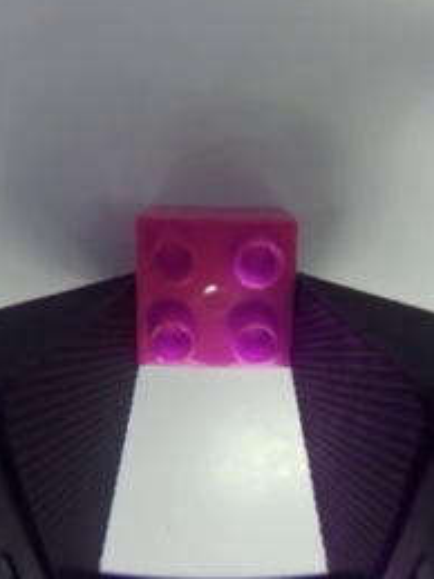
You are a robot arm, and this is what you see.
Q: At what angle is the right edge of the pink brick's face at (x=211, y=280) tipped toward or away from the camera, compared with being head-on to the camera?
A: 2 degrees toward the camera
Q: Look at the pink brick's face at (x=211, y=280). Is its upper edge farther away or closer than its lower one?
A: closer
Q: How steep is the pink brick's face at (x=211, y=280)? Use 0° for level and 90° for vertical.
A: 1 degree
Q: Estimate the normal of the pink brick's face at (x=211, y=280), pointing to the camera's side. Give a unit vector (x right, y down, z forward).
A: x=-0.02, y=0.27, z=-0.96
